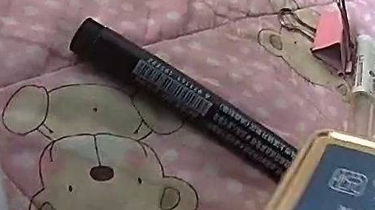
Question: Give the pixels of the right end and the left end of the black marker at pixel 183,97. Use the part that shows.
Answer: 287,168 and 75,32

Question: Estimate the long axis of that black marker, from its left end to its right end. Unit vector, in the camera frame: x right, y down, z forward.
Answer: x=0.84, y=0.54, z=0.06

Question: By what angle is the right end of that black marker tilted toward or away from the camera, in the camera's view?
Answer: 3 degrees away from the camera

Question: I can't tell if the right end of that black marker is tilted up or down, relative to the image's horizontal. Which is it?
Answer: Down

